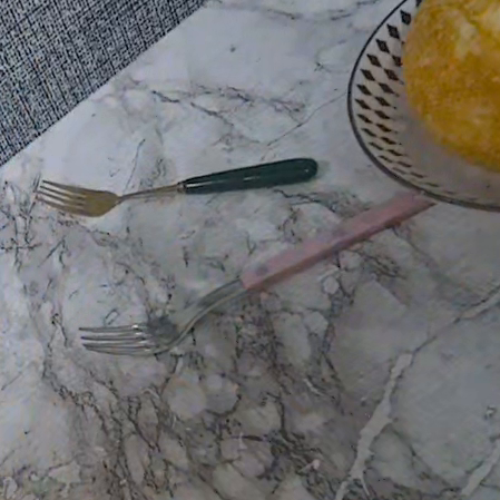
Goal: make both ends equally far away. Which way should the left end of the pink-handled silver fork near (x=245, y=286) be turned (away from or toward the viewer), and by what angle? turn it away from the viewer by 5°
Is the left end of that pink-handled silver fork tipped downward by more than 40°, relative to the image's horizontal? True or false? false
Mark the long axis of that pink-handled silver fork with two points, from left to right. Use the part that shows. (x=90, y=367) and (x=428, y=190)
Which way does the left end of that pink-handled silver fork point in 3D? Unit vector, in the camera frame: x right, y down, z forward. x=-0.89, y=0.45, z=-0.11
